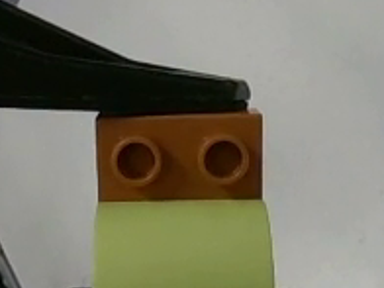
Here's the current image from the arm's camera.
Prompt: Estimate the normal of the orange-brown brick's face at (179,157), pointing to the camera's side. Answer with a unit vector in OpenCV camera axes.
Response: (-0.02, 0.06, -1.00)

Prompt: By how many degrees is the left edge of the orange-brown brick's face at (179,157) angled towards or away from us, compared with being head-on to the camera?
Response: 2 degrees away from us

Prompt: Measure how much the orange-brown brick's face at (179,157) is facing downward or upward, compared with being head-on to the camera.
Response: 4 degrees downward

